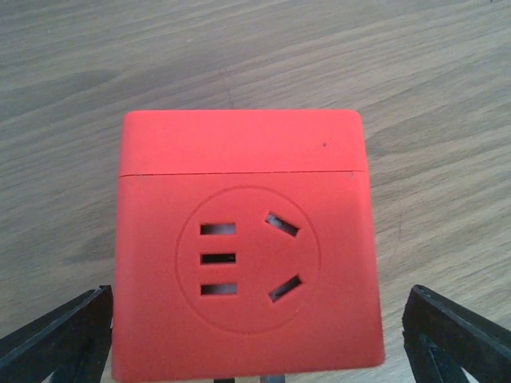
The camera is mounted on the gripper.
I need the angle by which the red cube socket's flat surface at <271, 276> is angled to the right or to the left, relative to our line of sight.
to the right by 7°
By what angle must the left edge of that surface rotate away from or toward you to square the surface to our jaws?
turn it away from me by 4°
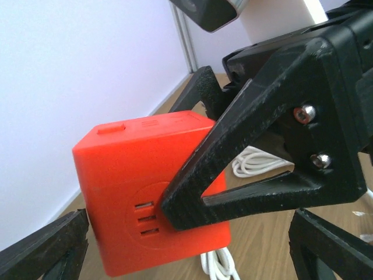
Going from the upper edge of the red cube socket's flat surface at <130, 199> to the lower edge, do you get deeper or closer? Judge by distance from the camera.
deeper
